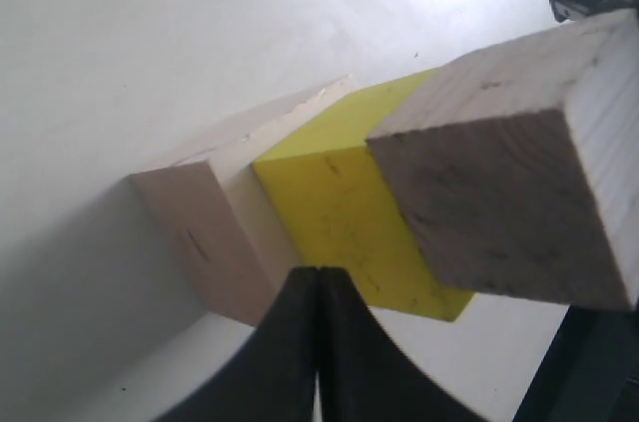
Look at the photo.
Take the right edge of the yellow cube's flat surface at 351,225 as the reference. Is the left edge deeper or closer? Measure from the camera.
deeper

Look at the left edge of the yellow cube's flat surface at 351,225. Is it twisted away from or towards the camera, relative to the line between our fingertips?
away

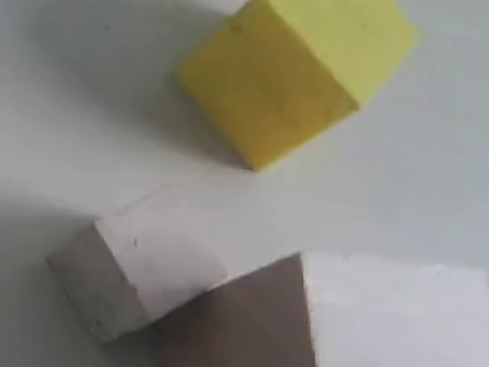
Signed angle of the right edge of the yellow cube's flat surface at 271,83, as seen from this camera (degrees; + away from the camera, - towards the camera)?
-30

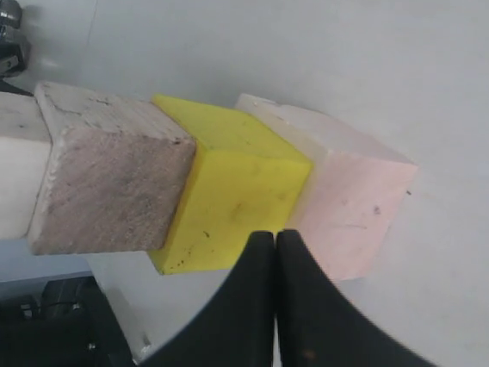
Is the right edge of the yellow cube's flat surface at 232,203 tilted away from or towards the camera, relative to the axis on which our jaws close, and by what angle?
away by 32 degrees

